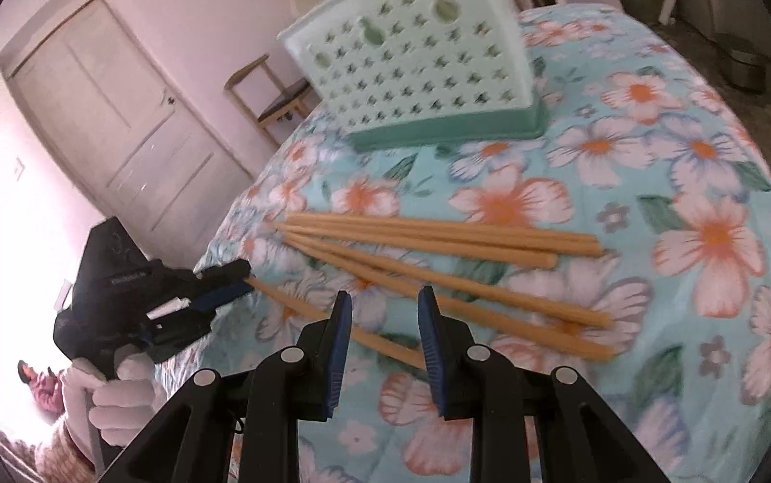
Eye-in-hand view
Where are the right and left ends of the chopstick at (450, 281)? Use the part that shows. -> (613, 321) and (286, 233)
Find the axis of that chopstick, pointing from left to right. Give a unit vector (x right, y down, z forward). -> (0.74, 0.17, -0.65)
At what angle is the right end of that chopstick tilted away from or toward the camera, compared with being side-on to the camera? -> 38 deg toward
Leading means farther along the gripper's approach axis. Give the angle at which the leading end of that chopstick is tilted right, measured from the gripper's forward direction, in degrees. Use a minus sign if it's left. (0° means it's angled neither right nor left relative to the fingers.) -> -47
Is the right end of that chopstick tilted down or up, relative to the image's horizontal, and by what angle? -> 15 deg down
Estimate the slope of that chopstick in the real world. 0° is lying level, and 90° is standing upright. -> 1 deg
